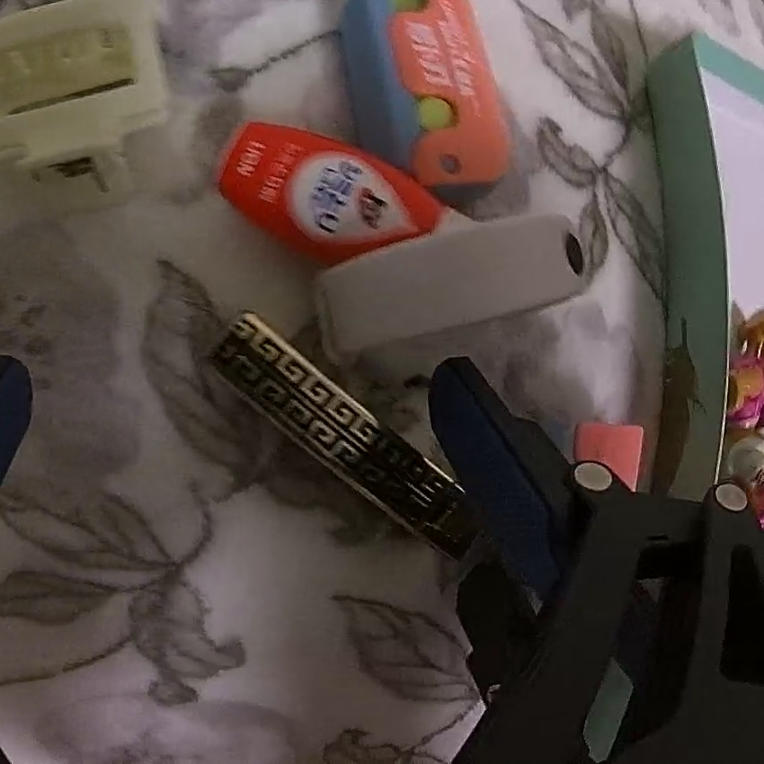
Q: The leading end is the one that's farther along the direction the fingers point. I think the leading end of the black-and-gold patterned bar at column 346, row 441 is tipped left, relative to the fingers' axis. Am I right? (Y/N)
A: Y
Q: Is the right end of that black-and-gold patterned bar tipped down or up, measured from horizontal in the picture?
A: Down
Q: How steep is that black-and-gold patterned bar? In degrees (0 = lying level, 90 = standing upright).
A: 1 degree
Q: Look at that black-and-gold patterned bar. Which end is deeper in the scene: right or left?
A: Right
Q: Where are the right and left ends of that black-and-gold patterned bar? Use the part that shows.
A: column 475, row 542 and column 219, row 335
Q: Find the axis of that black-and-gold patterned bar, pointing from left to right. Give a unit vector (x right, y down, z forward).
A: x=0.75, y=0.63, z=0.22
